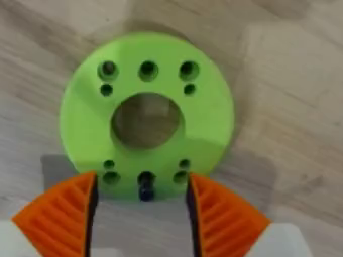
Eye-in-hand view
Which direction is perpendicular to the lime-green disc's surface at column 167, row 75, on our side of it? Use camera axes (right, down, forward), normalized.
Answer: x=0.14, y=0.31, z=-0.94
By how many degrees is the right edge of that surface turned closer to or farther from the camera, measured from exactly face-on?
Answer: 8° farther
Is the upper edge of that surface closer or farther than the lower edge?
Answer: closer
